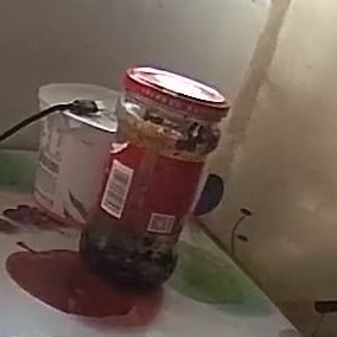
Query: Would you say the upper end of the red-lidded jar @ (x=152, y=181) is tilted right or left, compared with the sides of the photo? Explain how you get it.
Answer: Ends: upper (x=184, y=76); lower (x=119, y=286)
Result: right
